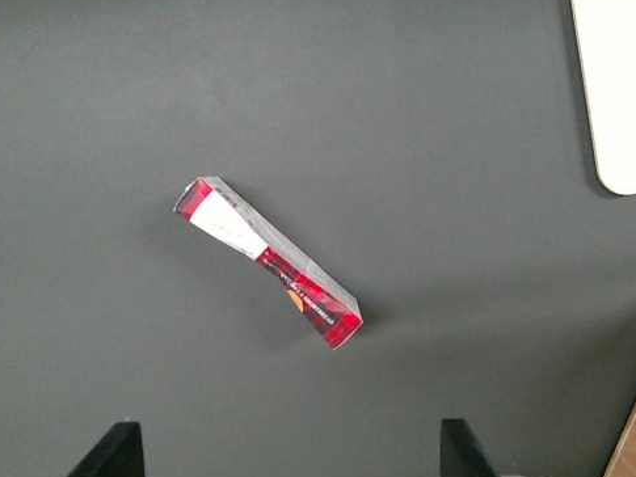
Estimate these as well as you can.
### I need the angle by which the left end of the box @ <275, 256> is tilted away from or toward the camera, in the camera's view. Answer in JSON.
{"direction": "toward", "degrees": 5}

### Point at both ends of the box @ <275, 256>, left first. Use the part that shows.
<191, 181> and <357, 330>

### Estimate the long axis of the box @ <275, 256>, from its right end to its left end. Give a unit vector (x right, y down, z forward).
[-0.73, -0.68, -0.12]

